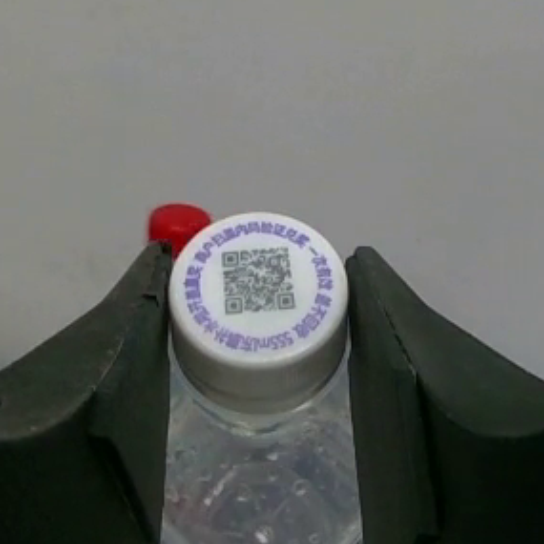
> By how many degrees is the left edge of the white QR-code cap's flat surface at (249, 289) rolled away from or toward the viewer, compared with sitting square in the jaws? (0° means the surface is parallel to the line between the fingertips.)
Away by 3°
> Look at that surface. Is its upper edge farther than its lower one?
Yes
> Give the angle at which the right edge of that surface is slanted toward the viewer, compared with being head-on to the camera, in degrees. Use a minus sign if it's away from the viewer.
5
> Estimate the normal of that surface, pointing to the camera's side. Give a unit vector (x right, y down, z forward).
x=-0.05, y=-0.64, z=-0.76
